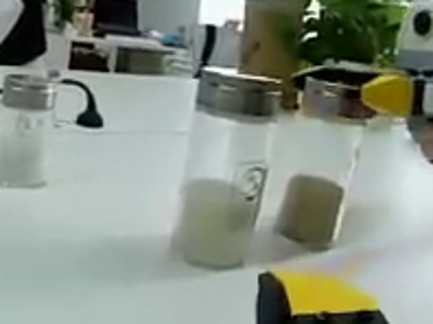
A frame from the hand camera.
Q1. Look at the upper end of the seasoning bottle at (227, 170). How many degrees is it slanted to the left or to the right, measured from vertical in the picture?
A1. To the right by 10 deg

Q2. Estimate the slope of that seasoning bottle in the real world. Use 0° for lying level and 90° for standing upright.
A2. 88 deg

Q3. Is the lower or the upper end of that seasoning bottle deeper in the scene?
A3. The lower end

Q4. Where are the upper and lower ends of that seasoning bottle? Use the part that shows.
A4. (241, 72) and (207, 266)

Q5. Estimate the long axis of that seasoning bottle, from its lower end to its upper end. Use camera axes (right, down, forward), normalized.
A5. (0.15, -0.96, -0.24)

